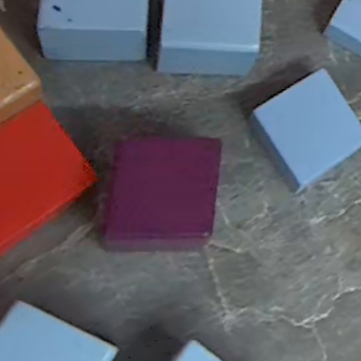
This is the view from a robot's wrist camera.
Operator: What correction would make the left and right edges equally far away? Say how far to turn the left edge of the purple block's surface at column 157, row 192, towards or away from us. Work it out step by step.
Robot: Normal (right, down, forward): (0.08, -0.18, -0.98)
Result: Turn it away from us by 3 deg.
